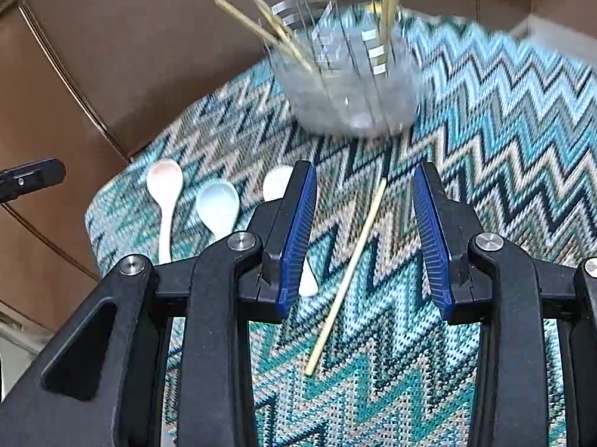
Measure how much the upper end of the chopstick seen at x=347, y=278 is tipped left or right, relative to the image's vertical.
right by 22°
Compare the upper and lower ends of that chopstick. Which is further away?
upper
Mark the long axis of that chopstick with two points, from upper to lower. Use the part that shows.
x=385, y=178 and x=307, y=375
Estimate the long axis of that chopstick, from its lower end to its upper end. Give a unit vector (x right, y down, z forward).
x=0.41, y=-0.85, z=0.33
